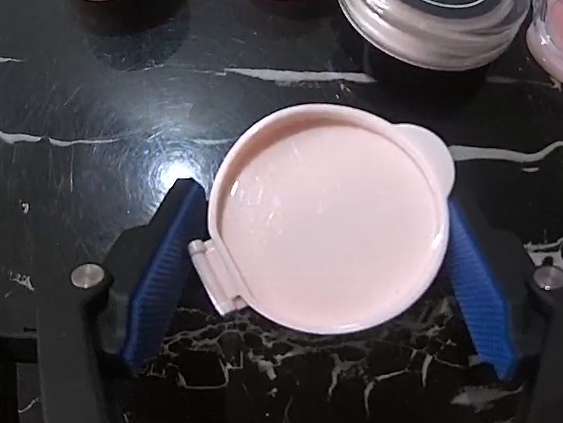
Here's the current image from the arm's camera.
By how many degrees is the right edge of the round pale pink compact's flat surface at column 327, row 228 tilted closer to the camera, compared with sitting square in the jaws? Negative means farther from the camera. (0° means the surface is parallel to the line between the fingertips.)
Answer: 1
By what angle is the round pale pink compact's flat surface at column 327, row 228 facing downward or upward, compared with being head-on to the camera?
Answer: Up by 17°.
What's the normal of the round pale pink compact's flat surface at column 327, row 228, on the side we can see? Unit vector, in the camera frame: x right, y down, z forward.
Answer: x=-0.08, y=-0.33, z=-0.94
